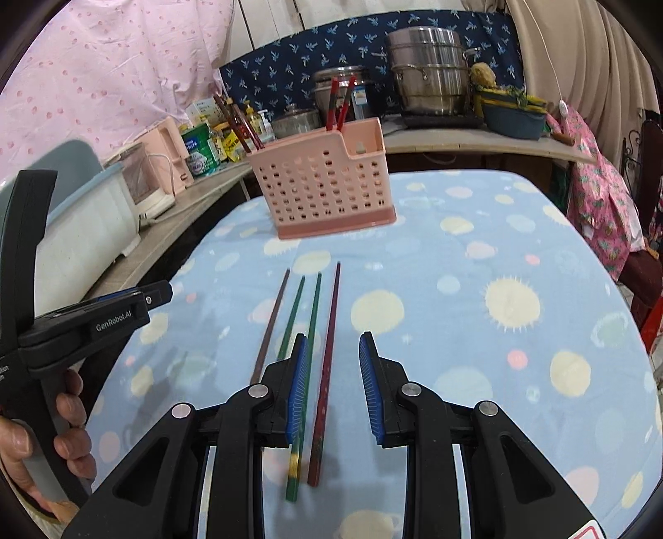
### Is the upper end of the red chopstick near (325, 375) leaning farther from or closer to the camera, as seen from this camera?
Farther from the camera

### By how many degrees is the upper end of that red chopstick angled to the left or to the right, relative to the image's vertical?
7 deg to the right

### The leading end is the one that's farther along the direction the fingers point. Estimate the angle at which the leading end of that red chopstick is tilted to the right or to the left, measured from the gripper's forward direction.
6 deg to the right

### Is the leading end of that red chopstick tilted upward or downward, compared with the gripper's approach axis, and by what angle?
27 deg upward

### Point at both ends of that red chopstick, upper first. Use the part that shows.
(338, 262) and (312, 486)

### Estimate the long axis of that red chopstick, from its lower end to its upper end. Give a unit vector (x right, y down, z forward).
x=0.09, y=-0.64, z=0.76

